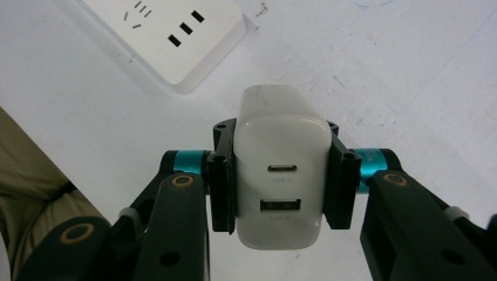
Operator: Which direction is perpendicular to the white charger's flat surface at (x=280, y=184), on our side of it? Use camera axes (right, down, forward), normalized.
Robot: (0.02, 0.28, -0.96)
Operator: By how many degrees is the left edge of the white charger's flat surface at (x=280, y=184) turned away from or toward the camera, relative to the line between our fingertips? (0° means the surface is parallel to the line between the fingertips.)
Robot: toward the camera by 1 degree
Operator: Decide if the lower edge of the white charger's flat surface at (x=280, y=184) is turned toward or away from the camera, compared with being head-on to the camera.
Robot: away from the camera
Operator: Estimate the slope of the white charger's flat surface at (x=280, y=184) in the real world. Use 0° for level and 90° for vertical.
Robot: 21 degrees
